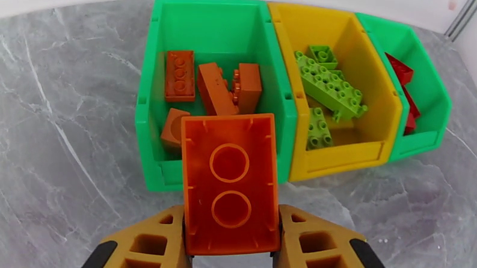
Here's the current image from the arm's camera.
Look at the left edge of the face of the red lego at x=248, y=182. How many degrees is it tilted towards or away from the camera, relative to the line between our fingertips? 0°
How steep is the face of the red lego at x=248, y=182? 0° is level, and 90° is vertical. 15°
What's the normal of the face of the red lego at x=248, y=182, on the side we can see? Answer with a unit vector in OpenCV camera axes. x=0.03, y=-0.18, z=-0.98
